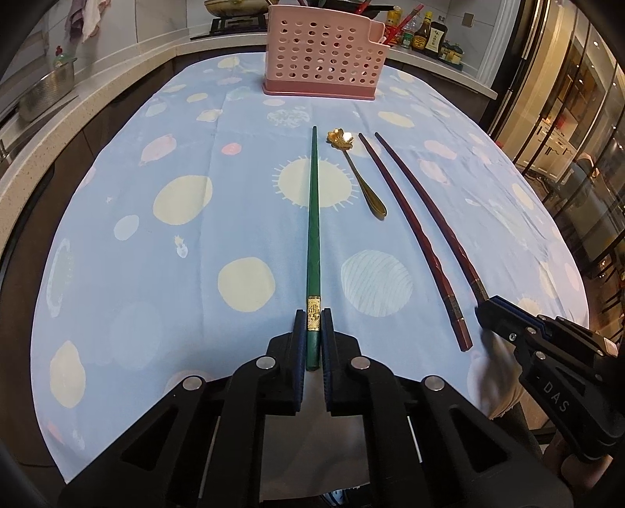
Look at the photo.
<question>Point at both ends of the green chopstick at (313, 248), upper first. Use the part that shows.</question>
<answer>(314, 126) and (313, 370)</answer>
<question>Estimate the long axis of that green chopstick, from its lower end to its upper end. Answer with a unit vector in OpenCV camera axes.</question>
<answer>[0.01, -0.84, 0.55]</answer>
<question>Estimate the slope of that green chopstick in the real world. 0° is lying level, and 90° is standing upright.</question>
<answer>1 degree</answer>
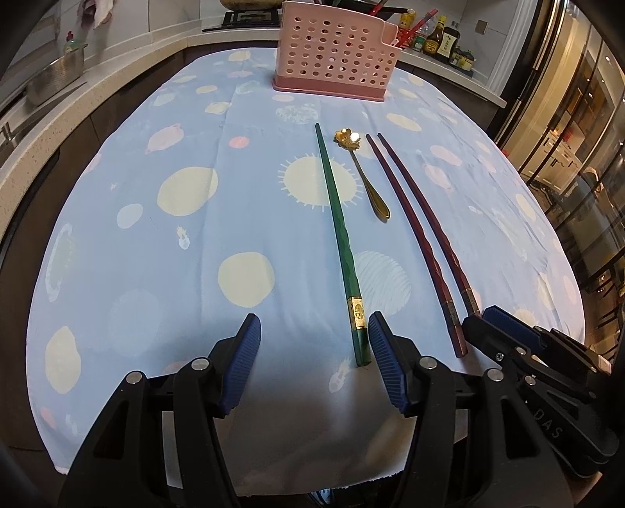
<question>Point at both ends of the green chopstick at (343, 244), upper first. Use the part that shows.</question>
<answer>(316, 123) and (364, 365)</answer>
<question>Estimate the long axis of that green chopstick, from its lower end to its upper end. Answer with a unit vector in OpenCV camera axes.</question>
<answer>[-0.10, -0.85, 0.52]</answer>
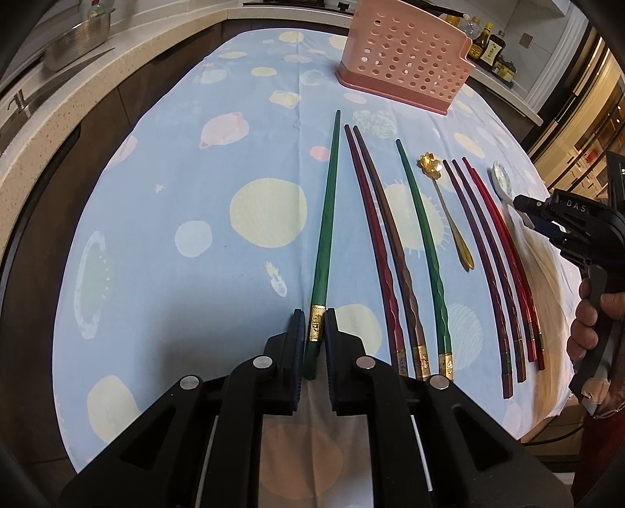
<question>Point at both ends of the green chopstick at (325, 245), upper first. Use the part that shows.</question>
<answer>(338, 110) and (309, 380)</answer>
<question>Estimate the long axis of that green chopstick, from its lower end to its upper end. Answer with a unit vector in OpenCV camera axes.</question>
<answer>[0.12, -0.88, 0.46]</answer>
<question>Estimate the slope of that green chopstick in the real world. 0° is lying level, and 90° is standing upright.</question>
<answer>1 degree</answer>
